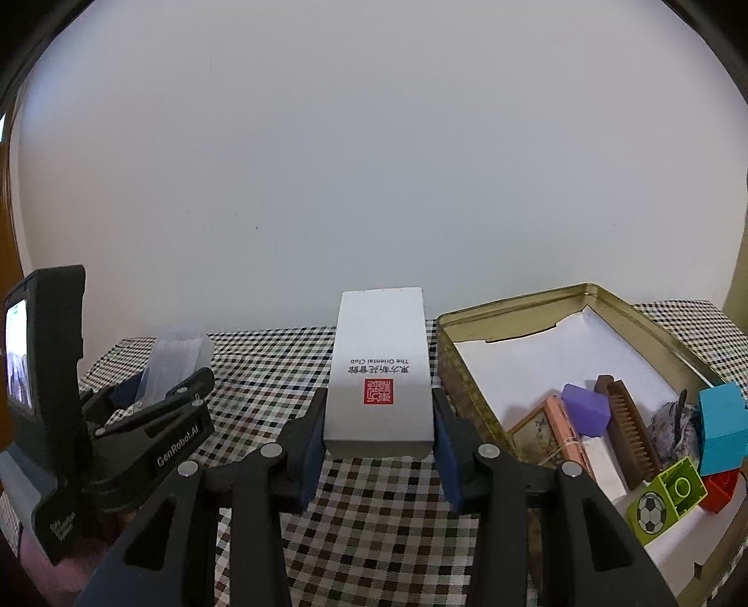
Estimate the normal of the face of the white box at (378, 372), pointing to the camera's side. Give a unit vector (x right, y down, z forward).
[-0.07, -0.72, -0.69]
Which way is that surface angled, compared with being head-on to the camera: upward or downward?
upward
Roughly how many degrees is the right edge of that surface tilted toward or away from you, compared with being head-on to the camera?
toward me by 4°
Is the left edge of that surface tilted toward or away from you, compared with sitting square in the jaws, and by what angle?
away from me by 4°
